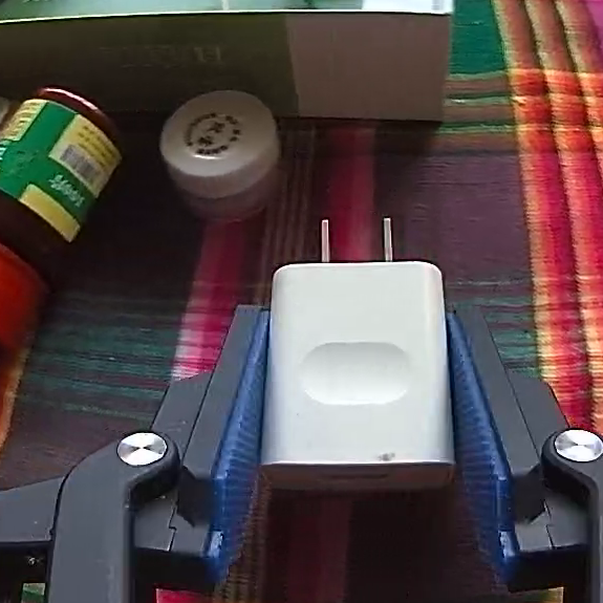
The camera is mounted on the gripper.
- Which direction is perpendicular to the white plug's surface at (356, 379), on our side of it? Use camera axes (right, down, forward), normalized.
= (-0.13, -0.43, -0.89)
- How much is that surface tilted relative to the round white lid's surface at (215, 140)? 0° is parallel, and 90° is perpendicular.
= 1 degree
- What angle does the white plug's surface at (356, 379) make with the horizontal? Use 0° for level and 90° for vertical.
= 1 degree
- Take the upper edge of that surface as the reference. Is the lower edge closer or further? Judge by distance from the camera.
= closer
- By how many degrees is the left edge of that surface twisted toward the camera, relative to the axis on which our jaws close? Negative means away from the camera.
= -4
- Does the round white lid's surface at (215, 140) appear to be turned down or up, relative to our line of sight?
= up
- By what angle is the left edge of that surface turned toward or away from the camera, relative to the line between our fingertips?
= 3 degrees away from the camera
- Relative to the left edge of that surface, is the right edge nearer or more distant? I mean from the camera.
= nearer
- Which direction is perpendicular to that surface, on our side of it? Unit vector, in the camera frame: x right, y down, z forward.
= (-0.12, -0.42, -0.90)
